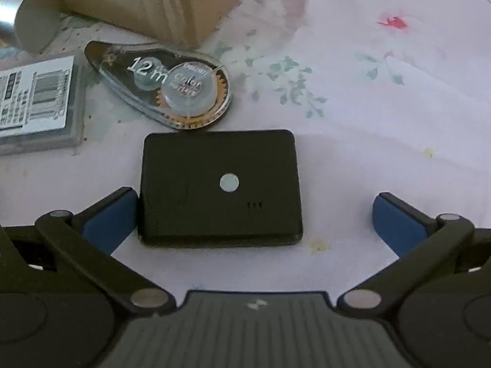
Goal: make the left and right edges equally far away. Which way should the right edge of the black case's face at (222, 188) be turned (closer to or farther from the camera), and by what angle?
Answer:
Turn it farther from the camera by 4°
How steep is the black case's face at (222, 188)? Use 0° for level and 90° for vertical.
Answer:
1°
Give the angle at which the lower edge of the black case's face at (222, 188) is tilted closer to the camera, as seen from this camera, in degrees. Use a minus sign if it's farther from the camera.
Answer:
19
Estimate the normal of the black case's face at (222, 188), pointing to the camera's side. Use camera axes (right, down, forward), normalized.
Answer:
(-0.01, -0.33, -0.94)
